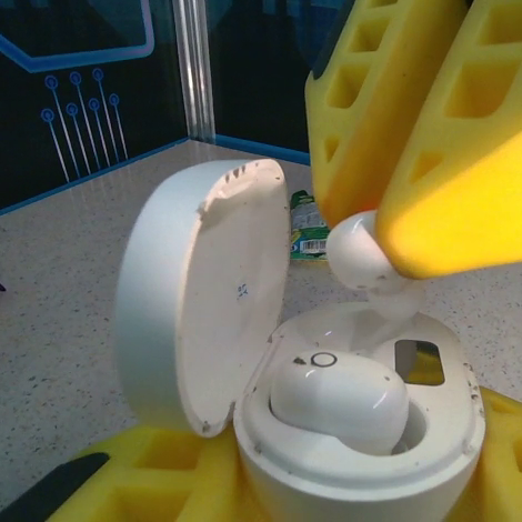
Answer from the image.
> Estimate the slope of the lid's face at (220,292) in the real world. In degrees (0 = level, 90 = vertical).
85°.
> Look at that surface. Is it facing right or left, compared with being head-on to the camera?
Right.
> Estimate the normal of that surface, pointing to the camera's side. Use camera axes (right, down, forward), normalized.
[0.96, 0.04, -0.28]
